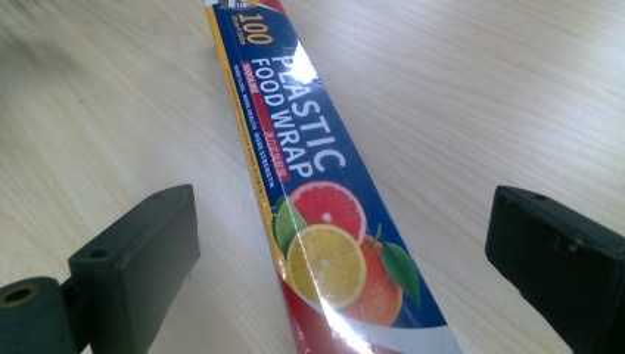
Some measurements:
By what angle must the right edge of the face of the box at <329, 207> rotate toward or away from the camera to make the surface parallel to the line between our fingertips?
0 deg
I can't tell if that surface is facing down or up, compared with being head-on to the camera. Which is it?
up
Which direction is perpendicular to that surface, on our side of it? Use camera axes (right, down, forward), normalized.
x=0.01, y=-0.54, z=-0.84
